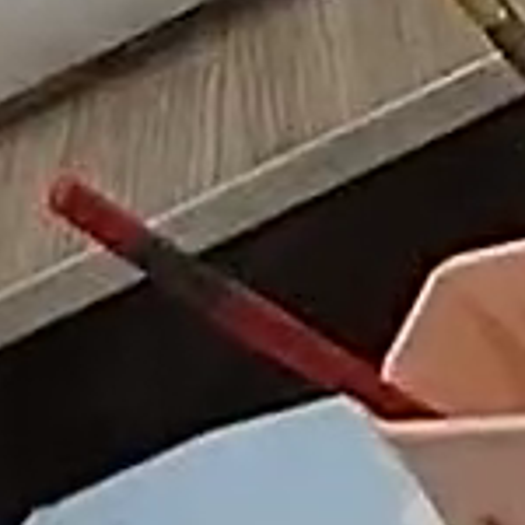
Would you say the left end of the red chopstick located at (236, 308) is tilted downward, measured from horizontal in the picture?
No.
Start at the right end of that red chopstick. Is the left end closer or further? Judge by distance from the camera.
Closer.
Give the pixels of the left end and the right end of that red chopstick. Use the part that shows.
(47, 185) and (429, 426)
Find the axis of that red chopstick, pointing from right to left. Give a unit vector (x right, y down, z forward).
(-0.78, -0.49, -0.40)
